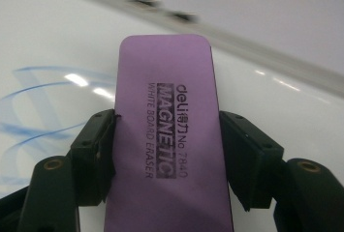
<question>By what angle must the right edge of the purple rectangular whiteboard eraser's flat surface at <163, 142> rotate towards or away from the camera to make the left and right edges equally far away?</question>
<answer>Turn it 1° towards the camera.</answer>
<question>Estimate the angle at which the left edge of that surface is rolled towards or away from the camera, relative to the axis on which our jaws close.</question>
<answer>4° away.</answer>
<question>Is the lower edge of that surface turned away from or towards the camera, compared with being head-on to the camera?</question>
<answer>Towards.</answer>
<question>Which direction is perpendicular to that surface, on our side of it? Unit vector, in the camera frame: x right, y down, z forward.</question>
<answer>(0.06, -0.34, -0.94)</answer>
